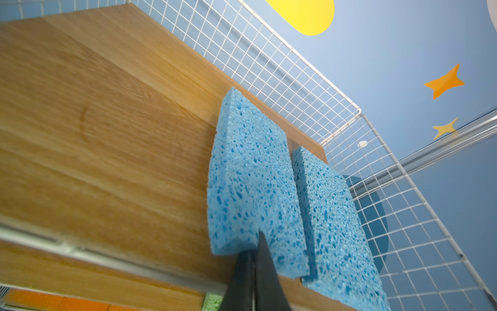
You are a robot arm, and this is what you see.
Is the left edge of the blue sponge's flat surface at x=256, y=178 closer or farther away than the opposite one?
closer
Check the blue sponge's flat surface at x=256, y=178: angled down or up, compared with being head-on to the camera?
up
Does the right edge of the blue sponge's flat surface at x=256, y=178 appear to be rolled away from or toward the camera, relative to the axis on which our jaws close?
away
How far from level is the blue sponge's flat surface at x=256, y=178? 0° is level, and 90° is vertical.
8°
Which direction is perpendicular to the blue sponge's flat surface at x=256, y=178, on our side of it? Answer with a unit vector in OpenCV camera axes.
[0.67, -0.47, -0.57]
